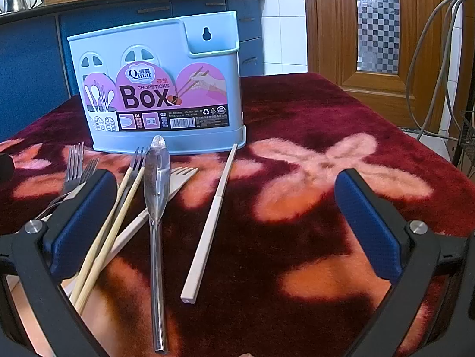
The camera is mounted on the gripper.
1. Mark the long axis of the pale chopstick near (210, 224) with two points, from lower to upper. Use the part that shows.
(186, 302) and (234, 143)
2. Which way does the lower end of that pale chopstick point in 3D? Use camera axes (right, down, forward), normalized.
x=-0.12, y=0.56, z=-0.82
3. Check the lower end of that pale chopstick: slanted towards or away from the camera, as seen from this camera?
towards the camera
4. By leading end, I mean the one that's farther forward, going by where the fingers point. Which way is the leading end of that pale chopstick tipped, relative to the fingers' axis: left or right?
right
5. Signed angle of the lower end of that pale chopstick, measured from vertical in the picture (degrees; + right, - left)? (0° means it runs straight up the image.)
-17
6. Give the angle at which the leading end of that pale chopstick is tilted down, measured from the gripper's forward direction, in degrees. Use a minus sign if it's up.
-2
